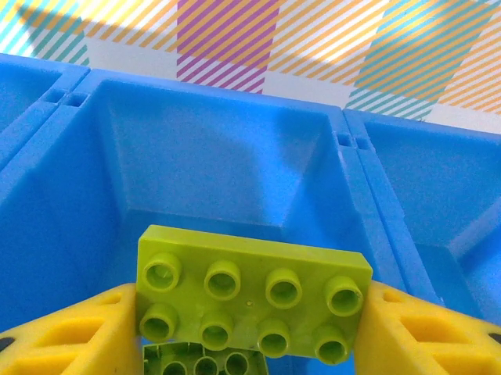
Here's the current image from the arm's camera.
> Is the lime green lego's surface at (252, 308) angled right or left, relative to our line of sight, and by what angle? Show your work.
Normal (right, down, forward): x=0.02, y=0.20, z=-0.98
Result: right by 1 deg
